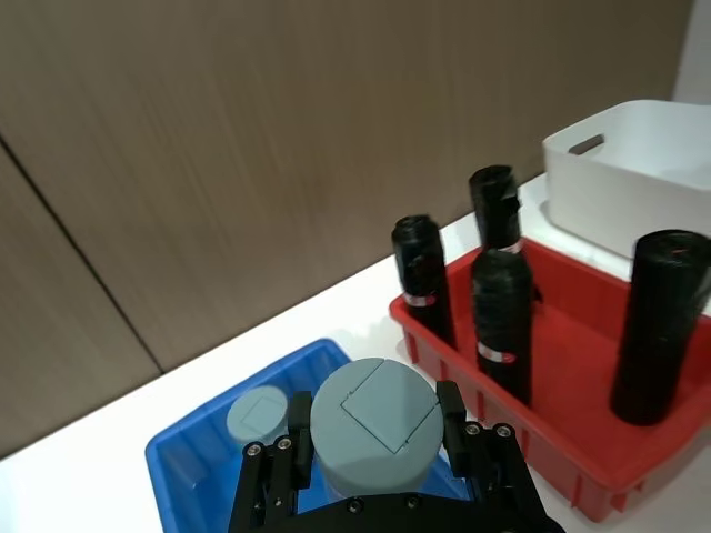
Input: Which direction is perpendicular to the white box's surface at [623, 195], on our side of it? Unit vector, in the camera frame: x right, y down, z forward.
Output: [-0.83, 0.51, -0.24]
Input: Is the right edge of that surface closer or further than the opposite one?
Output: closer
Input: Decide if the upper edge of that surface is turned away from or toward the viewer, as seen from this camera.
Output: toward
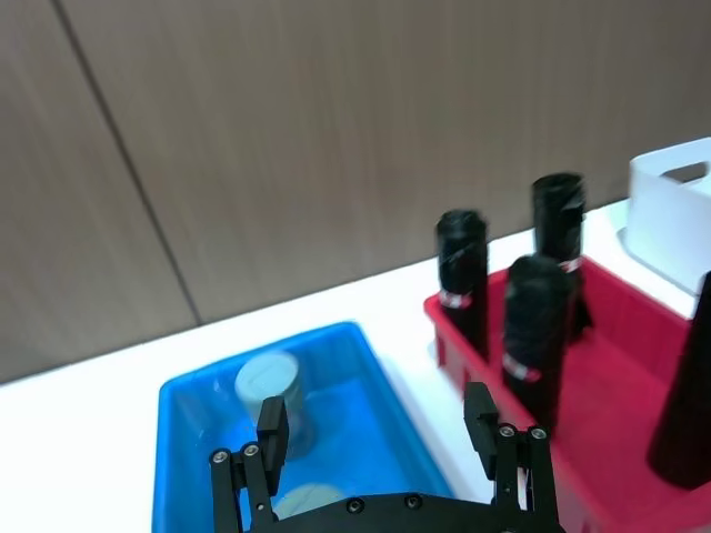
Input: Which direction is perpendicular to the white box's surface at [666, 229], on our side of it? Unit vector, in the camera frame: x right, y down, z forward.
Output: [-0.93, 0.34, -0.11]
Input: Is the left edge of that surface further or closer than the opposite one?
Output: further
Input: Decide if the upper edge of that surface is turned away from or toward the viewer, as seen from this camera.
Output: toward
